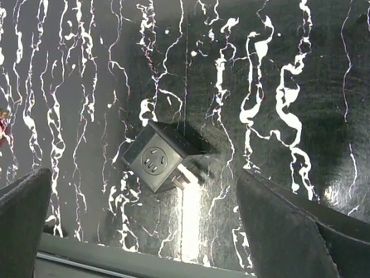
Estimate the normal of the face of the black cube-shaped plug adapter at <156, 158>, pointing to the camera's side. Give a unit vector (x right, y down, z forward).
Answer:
x=-0.36, y=-0.05, z=-0.93
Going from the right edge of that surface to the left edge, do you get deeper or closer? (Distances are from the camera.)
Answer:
deeper
